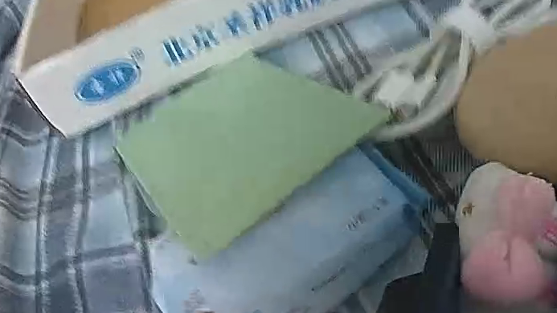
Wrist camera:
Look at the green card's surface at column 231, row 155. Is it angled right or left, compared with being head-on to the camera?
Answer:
left
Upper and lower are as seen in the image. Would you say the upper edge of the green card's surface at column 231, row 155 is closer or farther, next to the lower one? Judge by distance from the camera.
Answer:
farther
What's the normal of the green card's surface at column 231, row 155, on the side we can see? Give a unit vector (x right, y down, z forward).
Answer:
(-0.34, -0.76, -0.56)
